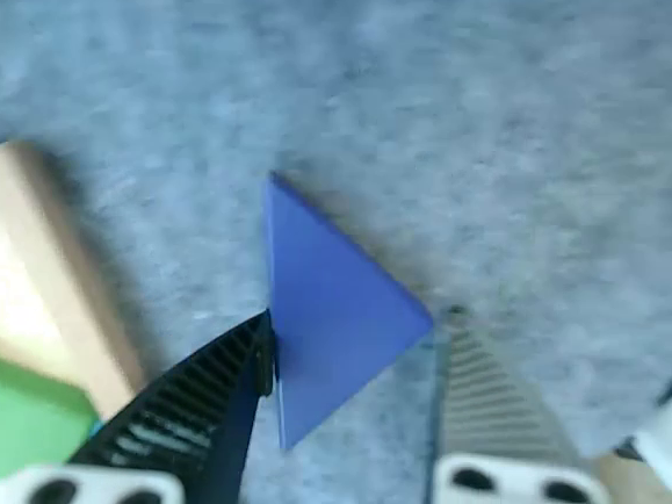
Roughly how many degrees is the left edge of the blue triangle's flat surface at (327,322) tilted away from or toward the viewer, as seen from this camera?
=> Away by 1 degree.
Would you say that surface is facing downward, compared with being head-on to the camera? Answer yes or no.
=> Yes.
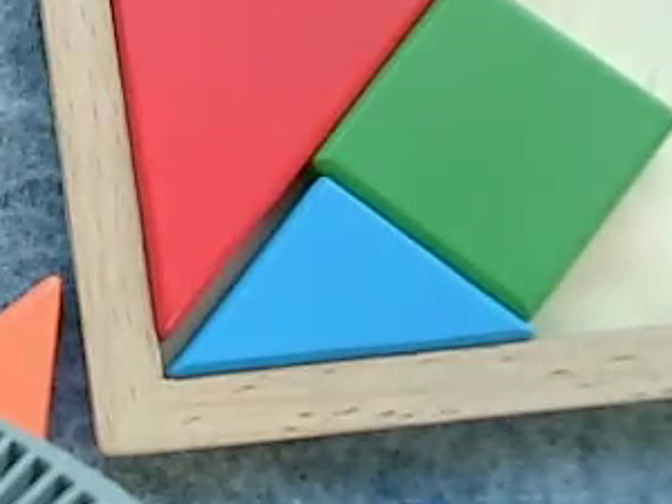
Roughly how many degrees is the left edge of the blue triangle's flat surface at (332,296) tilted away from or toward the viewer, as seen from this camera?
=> Toward by 16 degrees.
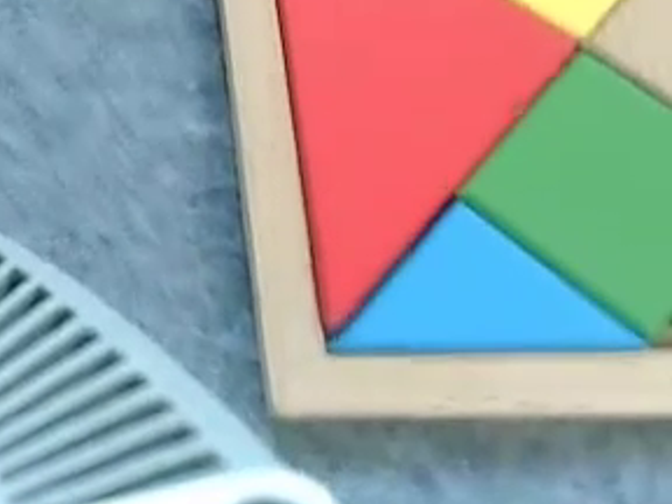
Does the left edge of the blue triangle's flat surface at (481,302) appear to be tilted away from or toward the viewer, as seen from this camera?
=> Toward.
